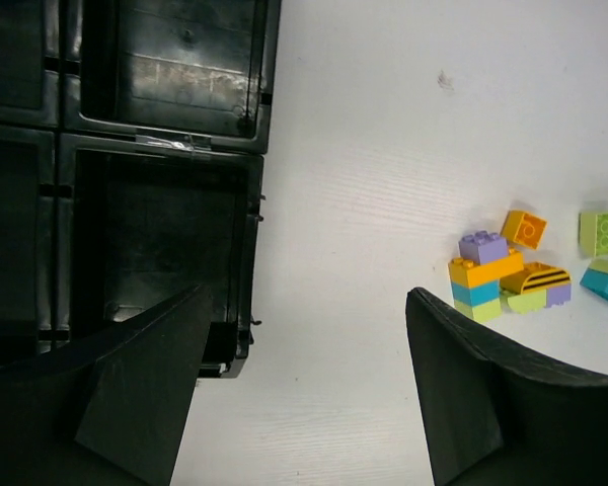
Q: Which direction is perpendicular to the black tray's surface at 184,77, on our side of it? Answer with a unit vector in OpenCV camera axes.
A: (0.22, 0.14, -0.97)
